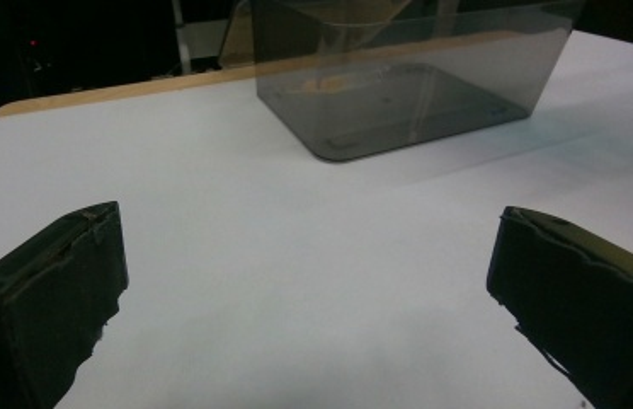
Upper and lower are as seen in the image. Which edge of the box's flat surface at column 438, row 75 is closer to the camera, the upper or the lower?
Upper
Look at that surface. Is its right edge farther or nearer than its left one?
Farther
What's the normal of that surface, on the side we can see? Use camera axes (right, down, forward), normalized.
[0.45, 0.59, -0.67]
